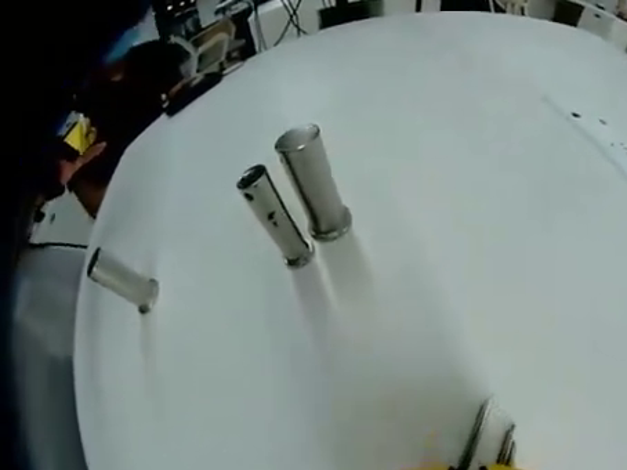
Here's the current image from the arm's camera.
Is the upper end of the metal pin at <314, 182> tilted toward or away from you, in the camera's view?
toward
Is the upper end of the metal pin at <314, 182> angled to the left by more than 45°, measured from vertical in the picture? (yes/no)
no
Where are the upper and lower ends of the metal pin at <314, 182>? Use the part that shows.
<293, 128> and <338, 237>
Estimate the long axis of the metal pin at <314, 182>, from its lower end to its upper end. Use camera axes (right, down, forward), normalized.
(-0.35, -0.57, -0.74)
